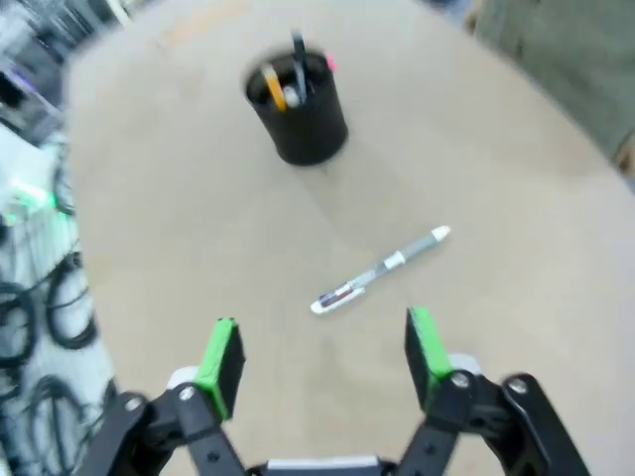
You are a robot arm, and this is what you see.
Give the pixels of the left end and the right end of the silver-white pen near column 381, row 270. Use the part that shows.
column 312, row 311 and column 449, row 227

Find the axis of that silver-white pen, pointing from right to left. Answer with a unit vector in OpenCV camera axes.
(-0.85, 0.52, 0.03)

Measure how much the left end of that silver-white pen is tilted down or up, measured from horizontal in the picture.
Down by 32°.

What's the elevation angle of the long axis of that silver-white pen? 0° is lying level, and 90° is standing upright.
1°.

